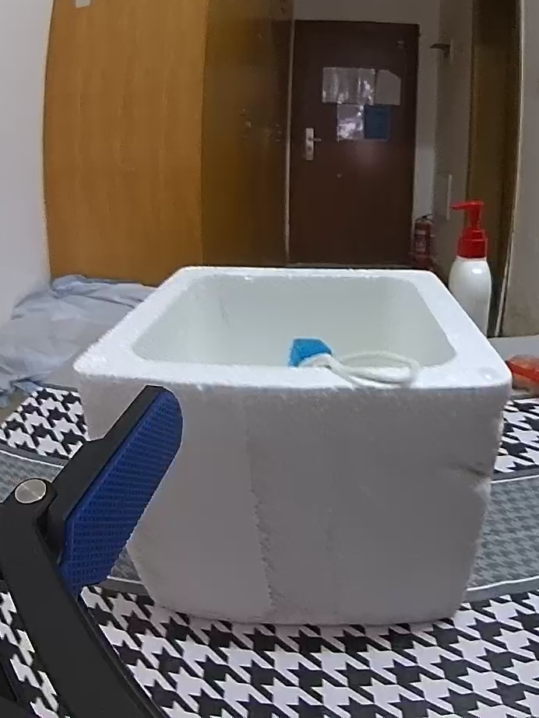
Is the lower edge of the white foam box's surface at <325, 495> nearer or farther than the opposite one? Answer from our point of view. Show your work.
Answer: Normal (right, down, forward): [-0.11, 0.43, -0.90]
Result: farther
